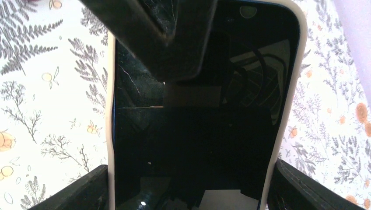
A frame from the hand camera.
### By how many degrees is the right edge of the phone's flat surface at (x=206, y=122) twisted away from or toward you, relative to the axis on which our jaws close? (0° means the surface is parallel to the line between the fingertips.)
away by 4 degrees

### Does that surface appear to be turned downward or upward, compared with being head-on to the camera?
down

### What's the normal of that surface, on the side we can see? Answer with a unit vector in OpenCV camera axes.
(0.03, 0.23, -0.97)

